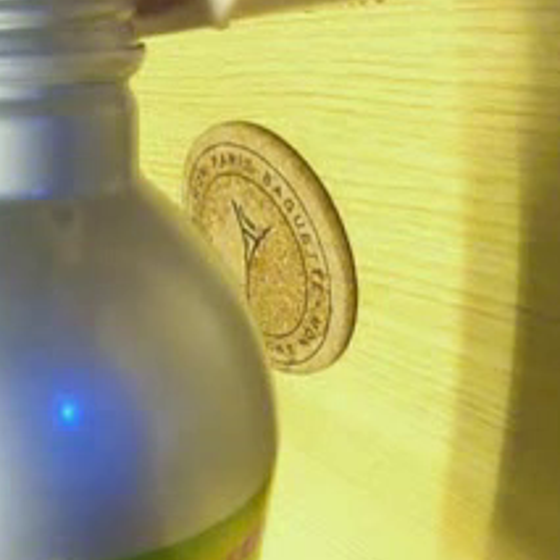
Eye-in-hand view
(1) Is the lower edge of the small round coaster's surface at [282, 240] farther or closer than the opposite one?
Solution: farther
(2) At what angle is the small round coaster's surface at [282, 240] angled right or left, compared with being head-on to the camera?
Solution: left by 52°
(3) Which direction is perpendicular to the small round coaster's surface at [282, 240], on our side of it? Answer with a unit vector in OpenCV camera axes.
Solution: (-0.76, 0.29, -0.58)
